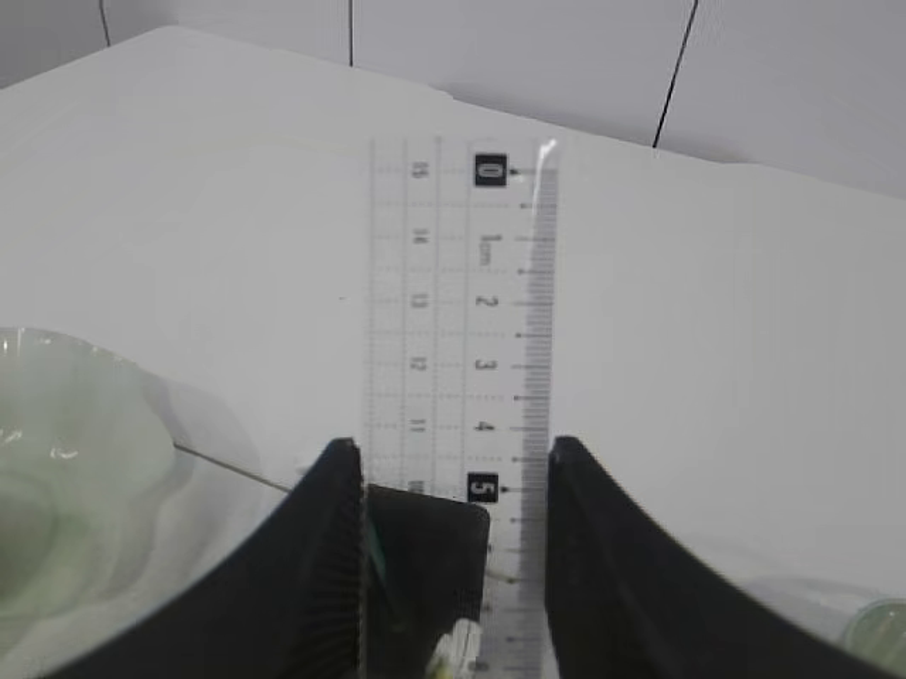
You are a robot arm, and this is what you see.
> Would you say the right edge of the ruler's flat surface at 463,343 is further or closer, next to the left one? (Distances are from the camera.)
further
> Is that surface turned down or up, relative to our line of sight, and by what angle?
down by 3°
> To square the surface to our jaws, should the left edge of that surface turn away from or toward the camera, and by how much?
turn it away from the camera by 8°
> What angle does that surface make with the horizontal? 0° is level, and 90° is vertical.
50°
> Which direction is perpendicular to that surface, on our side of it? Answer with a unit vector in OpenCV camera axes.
[0.16, 0.04, -0.99]
